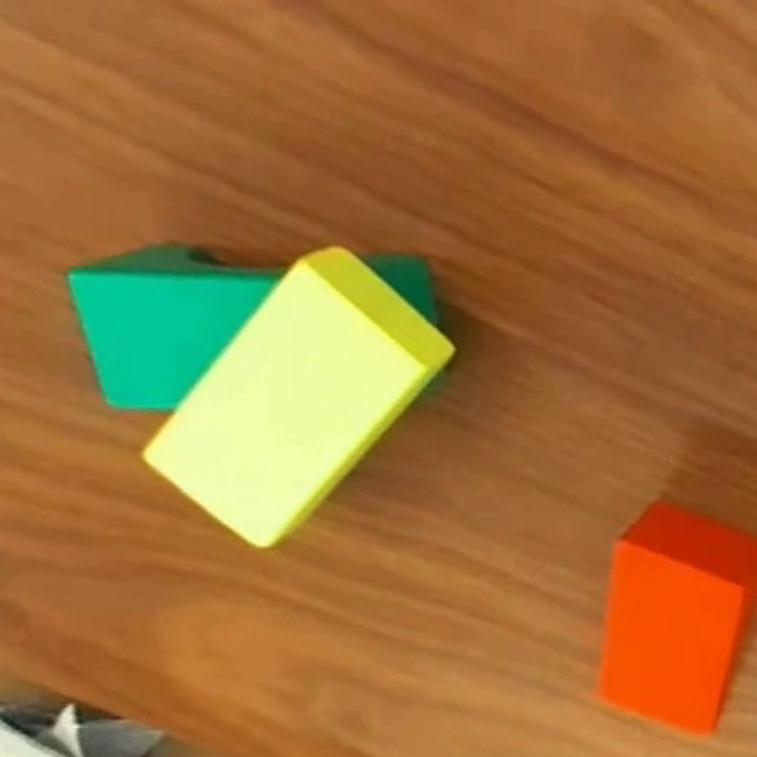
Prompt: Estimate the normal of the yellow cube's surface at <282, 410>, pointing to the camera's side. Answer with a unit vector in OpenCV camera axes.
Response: [-0.46, 0.29, -0.84]

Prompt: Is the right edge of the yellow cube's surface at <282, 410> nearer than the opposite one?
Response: Yes

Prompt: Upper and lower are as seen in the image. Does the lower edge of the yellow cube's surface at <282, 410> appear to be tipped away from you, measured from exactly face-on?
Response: Yes

